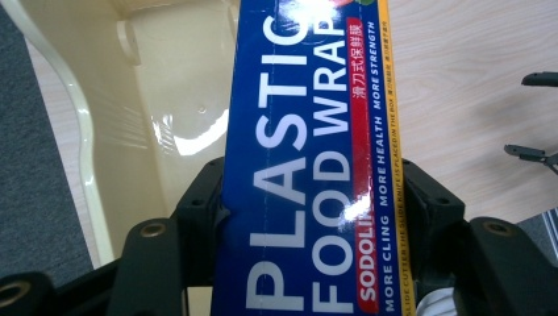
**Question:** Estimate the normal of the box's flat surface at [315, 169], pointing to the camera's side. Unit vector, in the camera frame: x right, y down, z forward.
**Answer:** (0.01, -0.28, -0.96)

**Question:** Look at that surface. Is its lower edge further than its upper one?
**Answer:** No

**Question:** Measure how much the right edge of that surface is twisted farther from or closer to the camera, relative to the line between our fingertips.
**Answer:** 0 degrees

